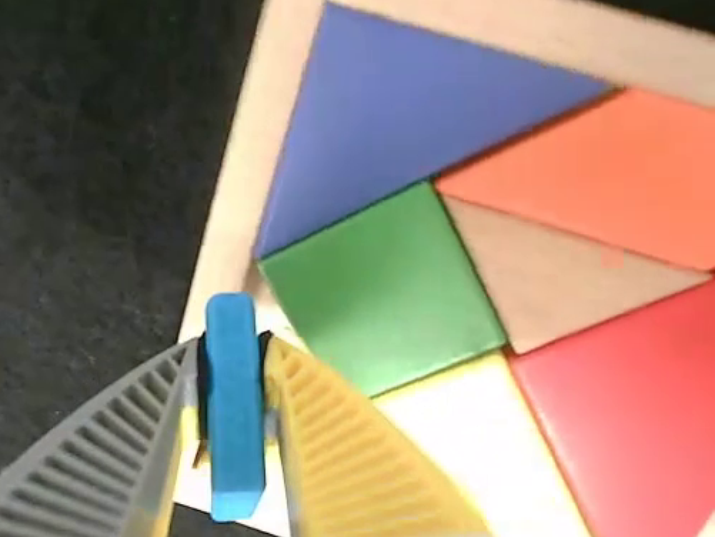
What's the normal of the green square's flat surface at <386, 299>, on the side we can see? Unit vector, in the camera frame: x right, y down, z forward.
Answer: (0.01, 0.31, -0.95)
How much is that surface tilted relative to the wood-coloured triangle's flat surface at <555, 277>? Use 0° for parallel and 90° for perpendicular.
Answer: 1°
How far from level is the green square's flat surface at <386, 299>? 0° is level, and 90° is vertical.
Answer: 1°
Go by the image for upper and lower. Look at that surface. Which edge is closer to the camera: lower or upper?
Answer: upper
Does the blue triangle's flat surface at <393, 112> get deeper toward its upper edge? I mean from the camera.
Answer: no
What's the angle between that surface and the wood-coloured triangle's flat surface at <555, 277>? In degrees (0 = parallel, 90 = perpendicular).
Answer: 5°
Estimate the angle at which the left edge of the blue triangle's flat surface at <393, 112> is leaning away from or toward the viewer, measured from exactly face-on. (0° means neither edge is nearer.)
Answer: 5° toward
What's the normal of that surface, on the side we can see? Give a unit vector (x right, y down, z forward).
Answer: (0.03, 0.38, -0.92)
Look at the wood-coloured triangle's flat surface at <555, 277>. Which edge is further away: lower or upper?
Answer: lower
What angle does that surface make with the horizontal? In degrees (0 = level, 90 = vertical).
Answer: 1°
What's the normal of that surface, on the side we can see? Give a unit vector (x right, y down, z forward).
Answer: (0.01, 0.31, -0.95)
